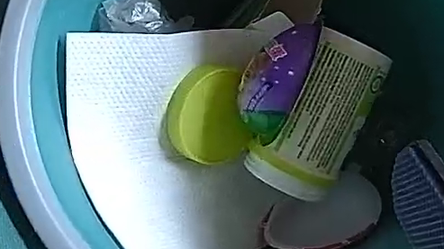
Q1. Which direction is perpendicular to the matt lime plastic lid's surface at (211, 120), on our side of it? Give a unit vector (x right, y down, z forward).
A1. x=0.51, y=0.26, z=-0.82

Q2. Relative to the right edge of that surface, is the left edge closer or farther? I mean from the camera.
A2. Closer.

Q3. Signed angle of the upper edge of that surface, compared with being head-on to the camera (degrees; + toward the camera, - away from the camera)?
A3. 17

